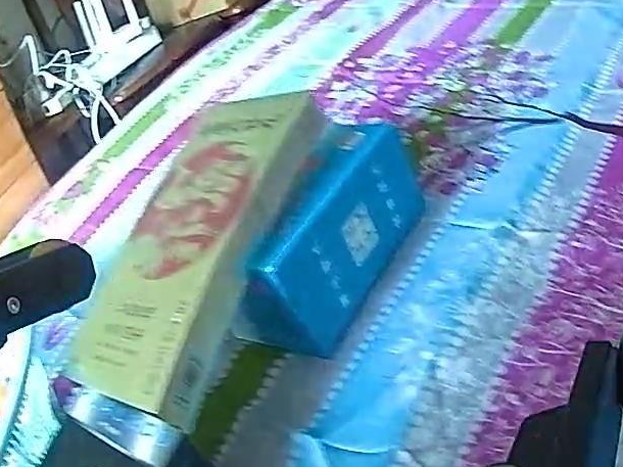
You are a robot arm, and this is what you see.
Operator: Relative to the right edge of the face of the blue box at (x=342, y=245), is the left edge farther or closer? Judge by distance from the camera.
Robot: Closer.
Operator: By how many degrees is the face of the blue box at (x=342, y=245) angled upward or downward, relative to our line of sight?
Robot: 4 degrees down.
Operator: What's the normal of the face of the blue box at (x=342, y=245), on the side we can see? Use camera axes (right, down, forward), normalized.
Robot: x=0.72, y=0.04, z=-0.69
